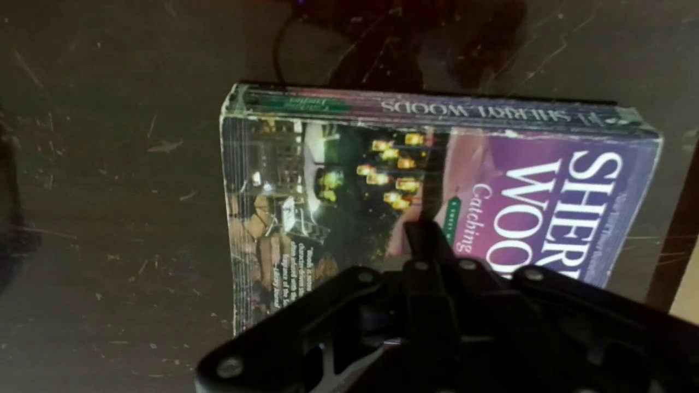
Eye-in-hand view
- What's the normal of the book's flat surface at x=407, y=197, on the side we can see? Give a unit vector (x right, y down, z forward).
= x=-0.02, y=0.39, z=-0.92
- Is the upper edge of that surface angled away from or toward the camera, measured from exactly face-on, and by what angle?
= 23° toward the camera
